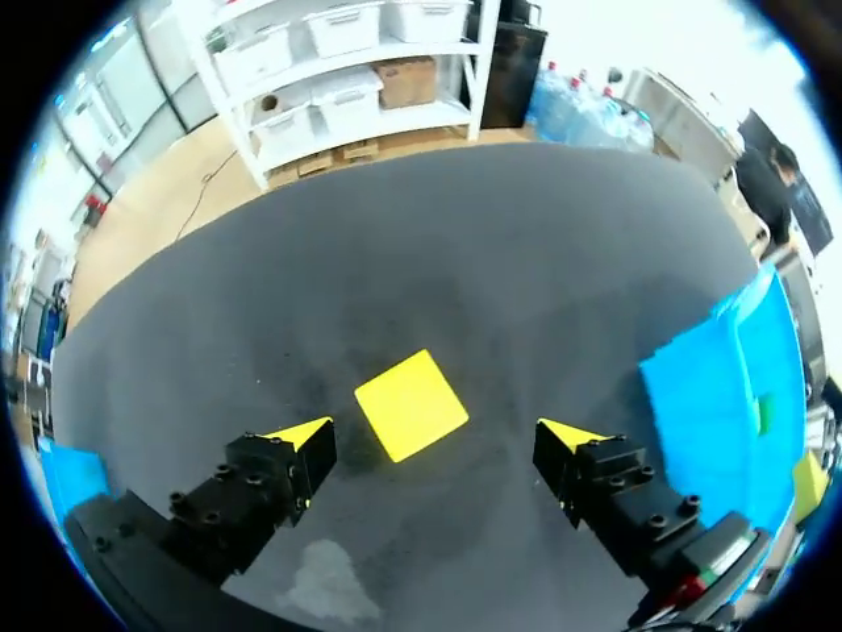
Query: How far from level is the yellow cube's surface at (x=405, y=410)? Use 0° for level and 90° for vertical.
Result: 4°
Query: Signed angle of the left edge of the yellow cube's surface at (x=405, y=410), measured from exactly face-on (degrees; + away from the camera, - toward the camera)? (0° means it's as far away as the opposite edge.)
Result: 0
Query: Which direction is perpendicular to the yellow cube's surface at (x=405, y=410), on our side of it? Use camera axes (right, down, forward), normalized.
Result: [0.05, -0.38, -0.92]
